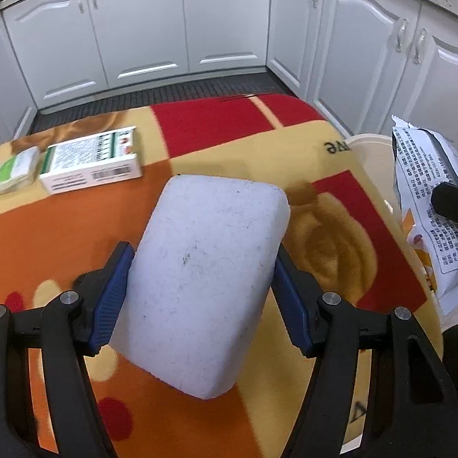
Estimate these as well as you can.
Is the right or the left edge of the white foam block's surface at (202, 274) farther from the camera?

Left

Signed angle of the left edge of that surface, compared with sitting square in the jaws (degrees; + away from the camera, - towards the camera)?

15

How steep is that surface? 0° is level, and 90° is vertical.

17°

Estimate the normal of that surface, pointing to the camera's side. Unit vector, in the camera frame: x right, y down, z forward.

[-0.15, -0.31, -0.94]

